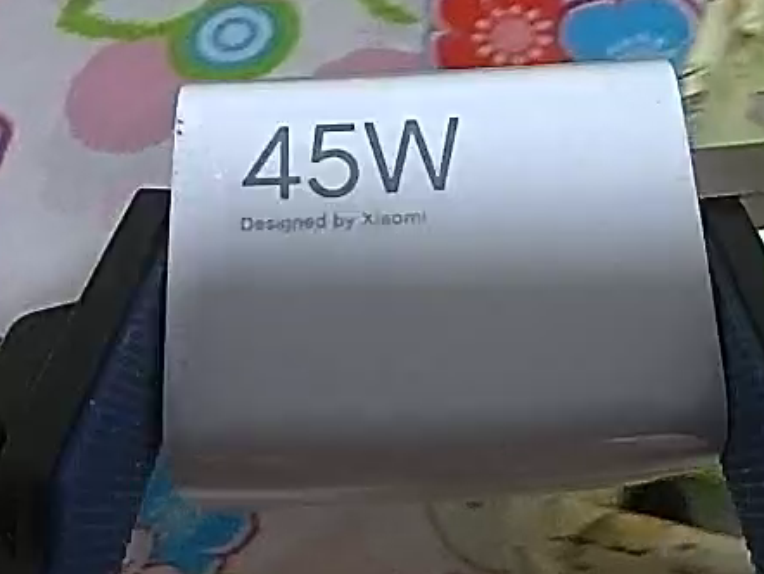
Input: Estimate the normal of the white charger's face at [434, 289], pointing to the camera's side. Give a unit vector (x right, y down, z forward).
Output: [-0.08, -0.24, -0.97]
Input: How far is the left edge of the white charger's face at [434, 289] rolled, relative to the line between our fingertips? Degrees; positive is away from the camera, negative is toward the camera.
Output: 2
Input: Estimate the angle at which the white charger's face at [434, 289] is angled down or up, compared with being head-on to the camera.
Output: up by 14 degrees
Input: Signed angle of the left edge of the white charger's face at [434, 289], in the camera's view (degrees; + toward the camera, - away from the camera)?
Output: -2
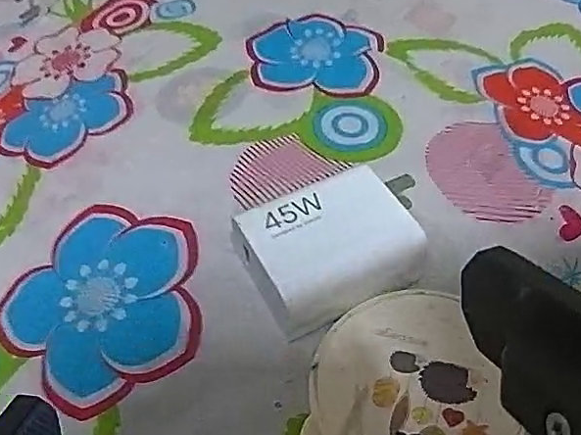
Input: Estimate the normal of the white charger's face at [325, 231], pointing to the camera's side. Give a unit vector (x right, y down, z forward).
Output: [-0.04, -0.63, -0.77]
